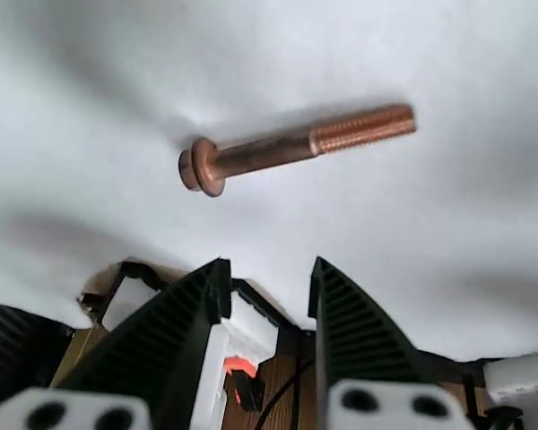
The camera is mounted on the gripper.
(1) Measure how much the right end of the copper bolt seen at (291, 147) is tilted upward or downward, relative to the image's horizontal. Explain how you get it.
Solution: Ends: right (413, 116); left (180, 175)
Result: Up by 14 degrees.
